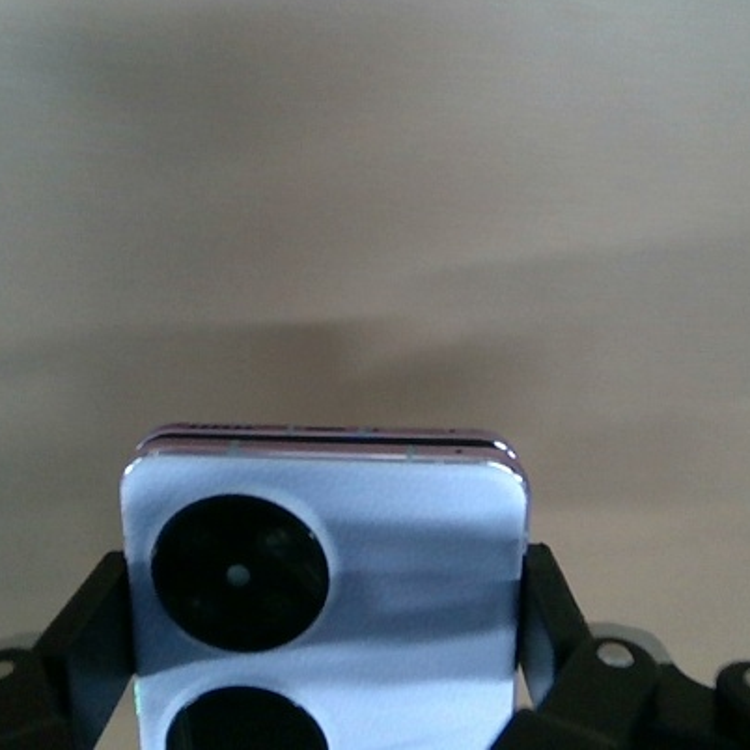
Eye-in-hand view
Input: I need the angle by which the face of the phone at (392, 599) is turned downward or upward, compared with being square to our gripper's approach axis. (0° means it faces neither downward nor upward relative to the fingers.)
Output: Down by 4 deg
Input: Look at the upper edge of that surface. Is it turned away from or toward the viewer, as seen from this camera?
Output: Toward
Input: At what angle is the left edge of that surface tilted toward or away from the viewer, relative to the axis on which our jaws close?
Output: Toward by 2 deg
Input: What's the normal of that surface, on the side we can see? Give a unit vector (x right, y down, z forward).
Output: (0.04, 0.28, -0.96)
